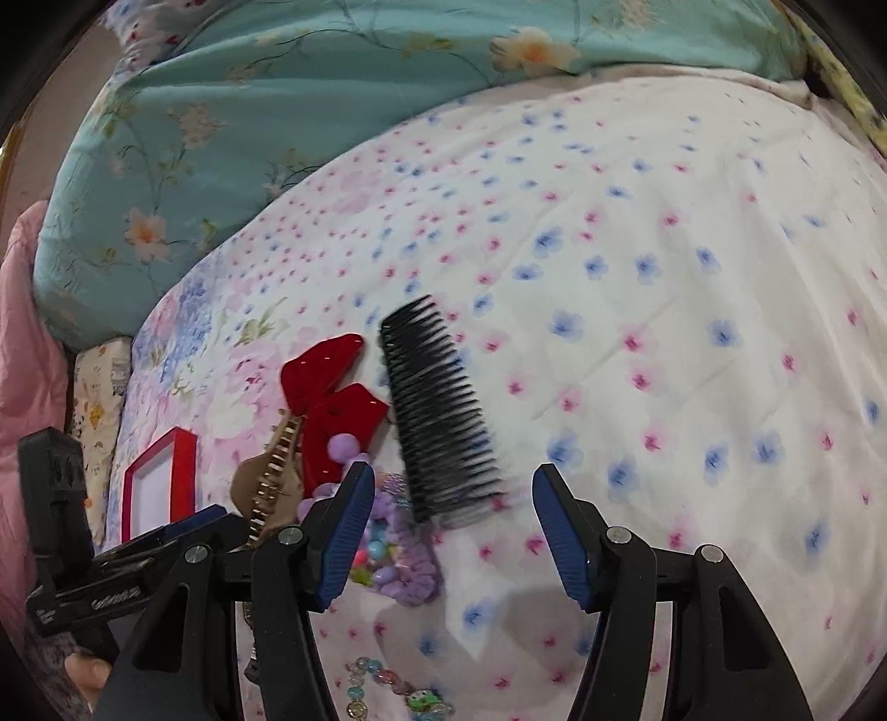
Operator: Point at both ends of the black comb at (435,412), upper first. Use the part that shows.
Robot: (410,299) and (462,524)
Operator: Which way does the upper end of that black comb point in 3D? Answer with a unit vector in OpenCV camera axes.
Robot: (-0.20, -0.74, 0.64)
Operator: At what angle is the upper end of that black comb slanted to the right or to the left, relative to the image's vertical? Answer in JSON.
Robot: {"direction": "left", "degrees": 13}
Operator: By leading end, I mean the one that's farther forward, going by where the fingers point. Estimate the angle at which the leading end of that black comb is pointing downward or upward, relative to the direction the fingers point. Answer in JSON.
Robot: {"direction": "up", "degrees": 38}
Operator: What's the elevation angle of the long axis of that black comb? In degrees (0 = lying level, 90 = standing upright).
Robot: 3 degrees
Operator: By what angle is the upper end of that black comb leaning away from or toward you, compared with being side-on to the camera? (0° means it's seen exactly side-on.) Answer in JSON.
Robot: {"direction": "away", "degrees": 36}
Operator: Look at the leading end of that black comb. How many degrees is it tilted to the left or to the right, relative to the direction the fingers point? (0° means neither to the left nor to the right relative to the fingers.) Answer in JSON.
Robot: {"direction": "left", "degrees": 16}
